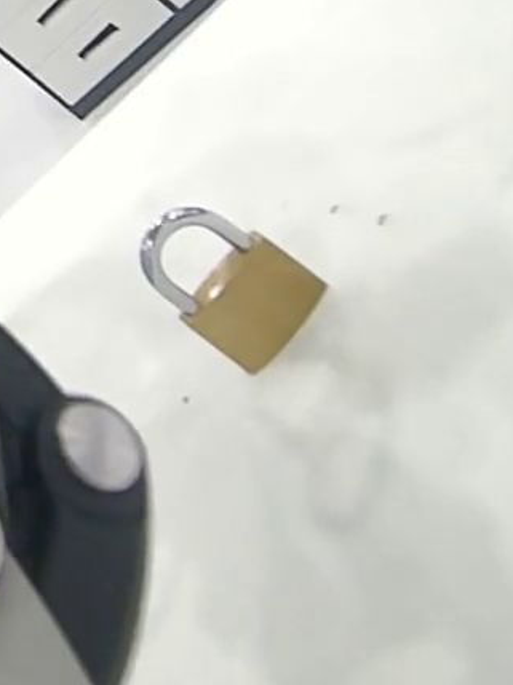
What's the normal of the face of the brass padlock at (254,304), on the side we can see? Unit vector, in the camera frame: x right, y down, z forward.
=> [0.31, 0.35, -0.89]
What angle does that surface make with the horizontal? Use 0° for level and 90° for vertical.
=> 81 degrees
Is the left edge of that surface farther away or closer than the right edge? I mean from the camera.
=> Closer
